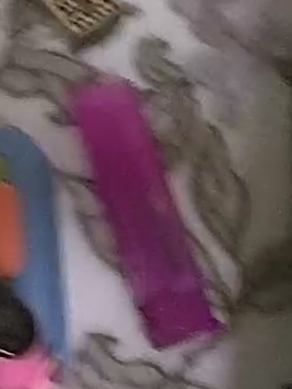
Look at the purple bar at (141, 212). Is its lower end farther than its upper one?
Nope.

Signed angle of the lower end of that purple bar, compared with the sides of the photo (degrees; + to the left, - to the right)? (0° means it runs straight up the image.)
-18

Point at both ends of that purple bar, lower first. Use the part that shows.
(184, 342) and (99, 80)

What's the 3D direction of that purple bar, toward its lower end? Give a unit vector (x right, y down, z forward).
x=0.30, y=0.92, z=-0.23

